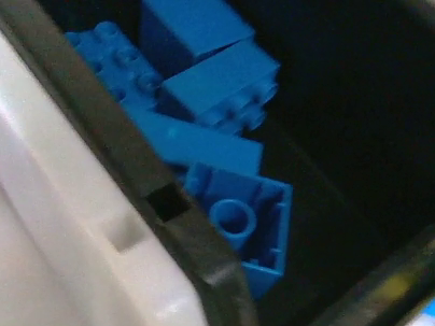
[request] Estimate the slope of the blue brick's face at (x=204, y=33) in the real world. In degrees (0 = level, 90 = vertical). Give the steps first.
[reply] Normal (right, down, forward): [0.21, -0.57, -0.80]
Up: [0.24, -0.57, -0.78]
Result: 2°.
